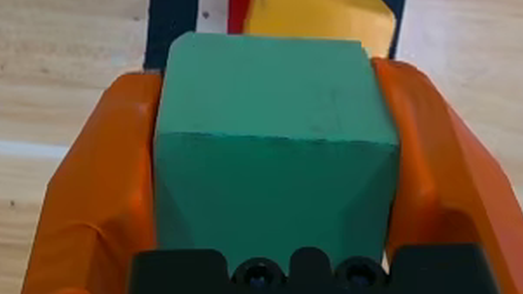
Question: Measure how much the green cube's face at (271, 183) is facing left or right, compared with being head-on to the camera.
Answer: Right by 2 degrees.

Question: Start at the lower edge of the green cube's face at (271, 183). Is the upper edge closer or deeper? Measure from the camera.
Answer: Closer.

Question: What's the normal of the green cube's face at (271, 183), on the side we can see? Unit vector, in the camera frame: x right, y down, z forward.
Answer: x=0.02, y=0.49, z=-0.87

